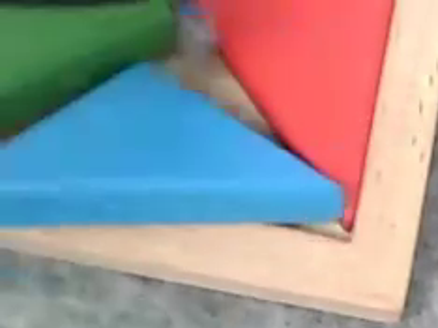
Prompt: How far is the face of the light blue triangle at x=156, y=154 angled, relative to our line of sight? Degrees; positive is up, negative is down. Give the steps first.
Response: Normal (right, down, forward): x=-0.06, y=-0.61, z=-0.79
Result: 38

